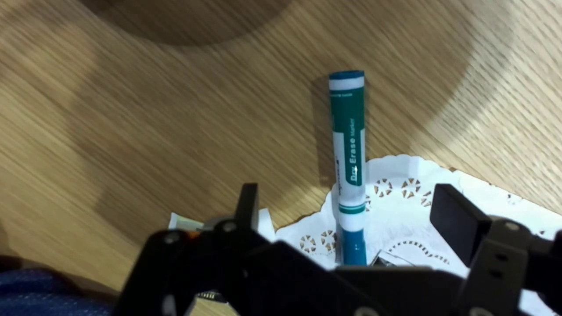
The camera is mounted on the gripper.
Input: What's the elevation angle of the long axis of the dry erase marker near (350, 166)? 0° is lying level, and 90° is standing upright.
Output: 3 deg.
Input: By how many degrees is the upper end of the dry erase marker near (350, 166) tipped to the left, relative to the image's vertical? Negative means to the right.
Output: 3
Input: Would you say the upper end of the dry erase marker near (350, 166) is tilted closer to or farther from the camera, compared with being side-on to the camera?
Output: Closer.
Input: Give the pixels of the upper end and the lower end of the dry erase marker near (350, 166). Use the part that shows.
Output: (345, 70) and (354, 265)
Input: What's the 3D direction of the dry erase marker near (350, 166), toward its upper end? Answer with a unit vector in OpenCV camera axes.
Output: (-0.12, -0.93, -0.36)
